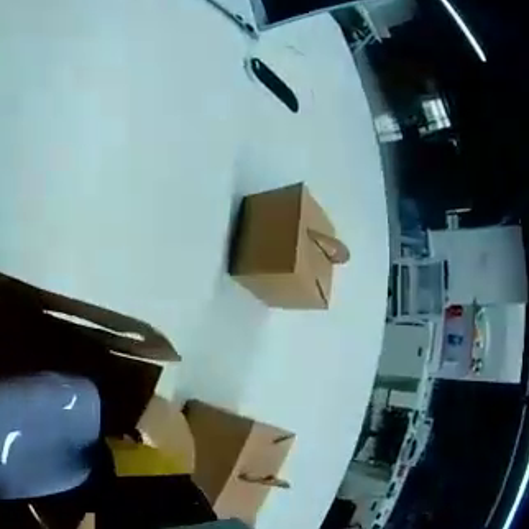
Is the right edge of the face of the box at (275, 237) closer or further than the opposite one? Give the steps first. Normal (right, down, forward): [-0.52, -0.40, -0.75]
Result: Closer
